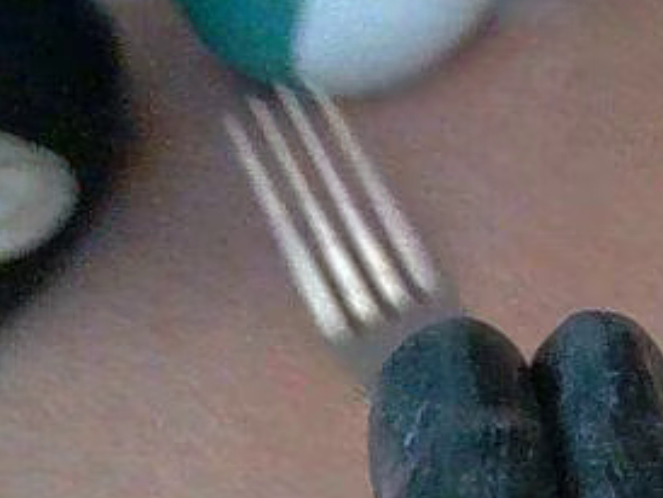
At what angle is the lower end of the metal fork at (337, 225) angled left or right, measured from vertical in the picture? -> right by 29 degrees
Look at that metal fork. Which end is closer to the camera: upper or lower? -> lower
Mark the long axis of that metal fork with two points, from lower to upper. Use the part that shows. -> (410, 358) and (261, 88)
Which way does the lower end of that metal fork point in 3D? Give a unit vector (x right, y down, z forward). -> (0.34, 0.64, -0.69)
